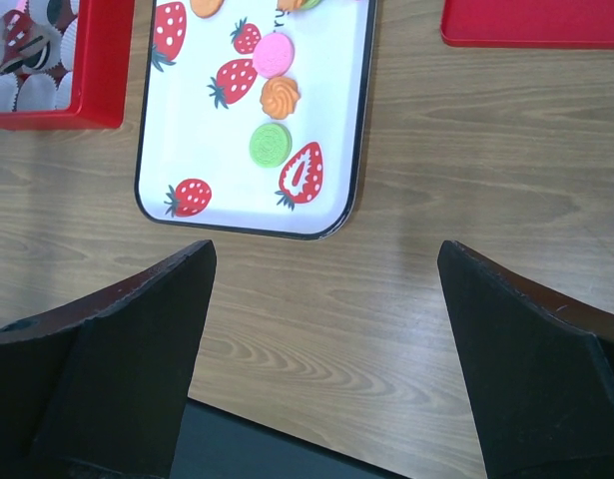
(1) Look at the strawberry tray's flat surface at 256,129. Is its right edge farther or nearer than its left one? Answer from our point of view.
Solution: nearer
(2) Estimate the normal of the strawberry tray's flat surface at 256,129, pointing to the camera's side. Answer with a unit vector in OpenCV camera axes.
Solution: x=-0.44, y=-0.03, z=-0.90
